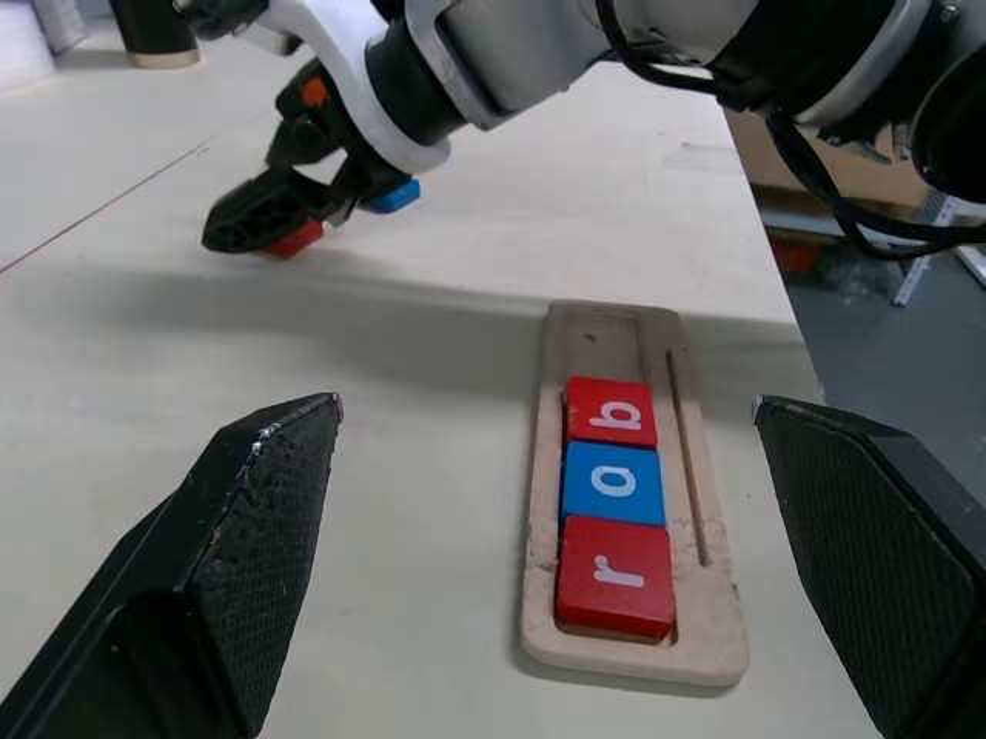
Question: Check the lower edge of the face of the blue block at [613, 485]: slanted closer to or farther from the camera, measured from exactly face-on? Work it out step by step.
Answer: Normal (right, down, forward): [0.05, -0.78, -0.63]
Result: Closer to the camera

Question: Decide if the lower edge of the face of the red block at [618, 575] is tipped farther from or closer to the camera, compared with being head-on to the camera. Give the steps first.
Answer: Normal (right, down, forward): [0.05, -0.78, -0.62]
Result: Closer to the camera

